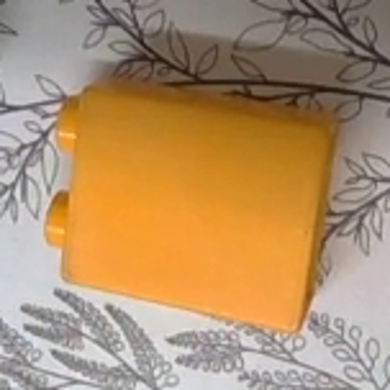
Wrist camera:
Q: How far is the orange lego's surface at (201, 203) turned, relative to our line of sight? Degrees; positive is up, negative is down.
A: -13
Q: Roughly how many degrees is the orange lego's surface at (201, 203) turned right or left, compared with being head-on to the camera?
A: left by 13°
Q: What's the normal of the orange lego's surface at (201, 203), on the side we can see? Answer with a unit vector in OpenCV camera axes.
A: [-0.23, 0.22, -0.95]
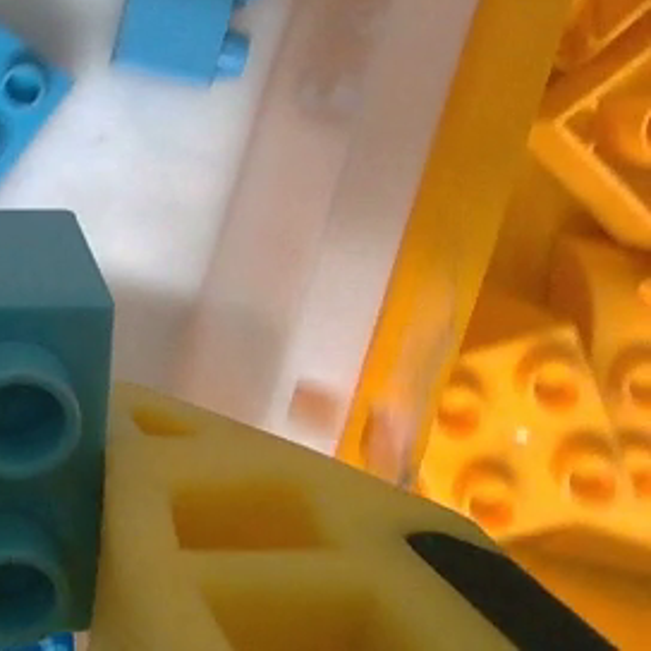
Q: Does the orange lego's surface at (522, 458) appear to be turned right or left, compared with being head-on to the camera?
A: right
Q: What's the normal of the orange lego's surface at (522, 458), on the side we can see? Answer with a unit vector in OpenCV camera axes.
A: [0.29, 0.22, -0.93]
